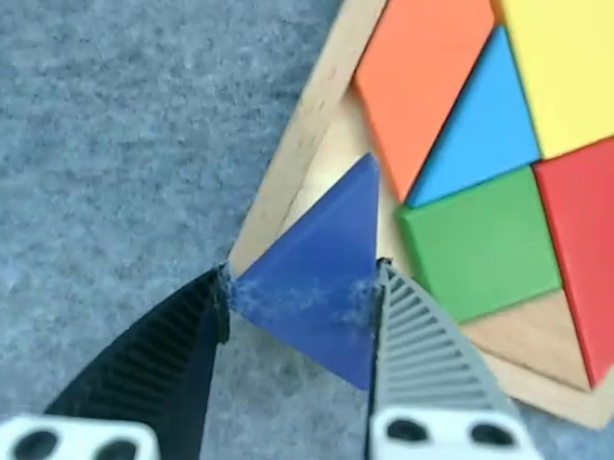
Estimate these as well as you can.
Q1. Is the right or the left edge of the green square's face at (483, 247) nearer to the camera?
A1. Left

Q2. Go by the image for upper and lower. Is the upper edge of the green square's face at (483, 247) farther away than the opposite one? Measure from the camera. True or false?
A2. False

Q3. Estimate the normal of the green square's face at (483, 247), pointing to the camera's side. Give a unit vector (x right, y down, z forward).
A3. (0.07, 0.25, -0.97)

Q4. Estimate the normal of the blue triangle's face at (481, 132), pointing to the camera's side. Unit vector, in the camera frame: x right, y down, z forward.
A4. (0.04, 0.23, -0.97)

